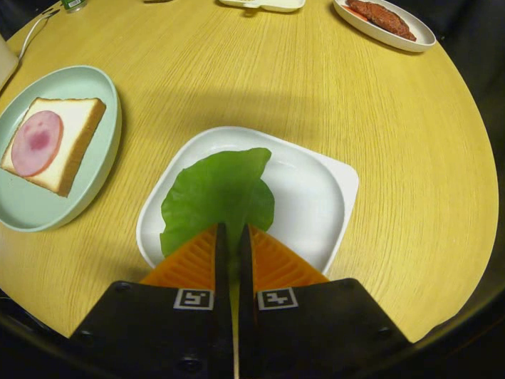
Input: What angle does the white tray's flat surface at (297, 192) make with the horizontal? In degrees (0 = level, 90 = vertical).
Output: 5 deg
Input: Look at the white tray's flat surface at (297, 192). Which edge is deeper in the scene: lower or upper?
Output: the upper edge
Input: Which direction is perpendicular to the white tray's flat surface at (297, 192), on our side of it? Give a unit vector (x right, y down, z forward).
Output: [0.05, -0.19, -0.98]
